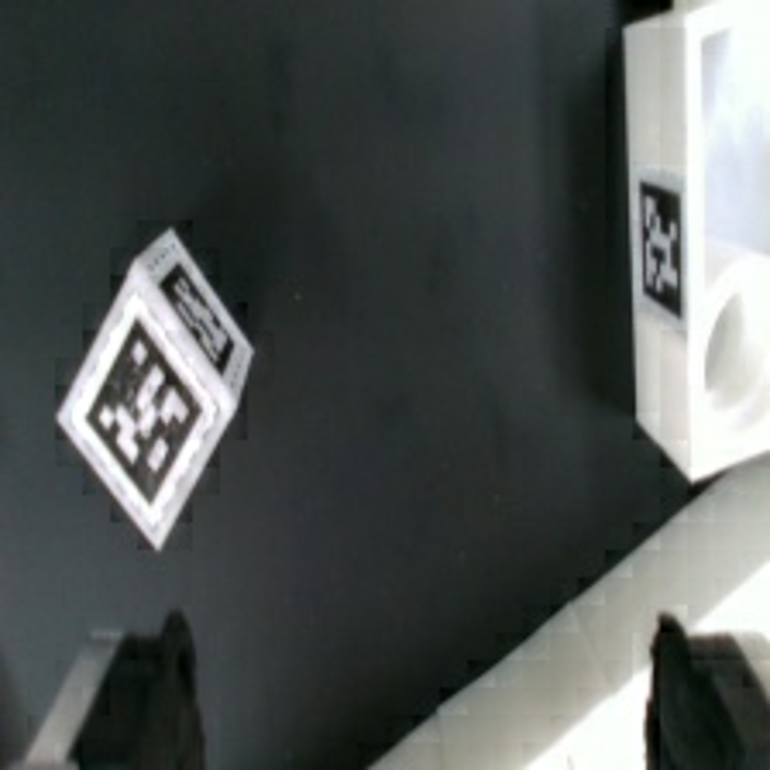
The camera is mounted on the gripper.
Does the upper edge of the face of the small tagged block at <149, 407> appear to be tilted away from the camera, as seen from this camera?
No
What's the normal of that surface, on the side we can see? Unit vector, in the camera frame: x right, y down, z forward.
[0.12, 0.30, -0.95]
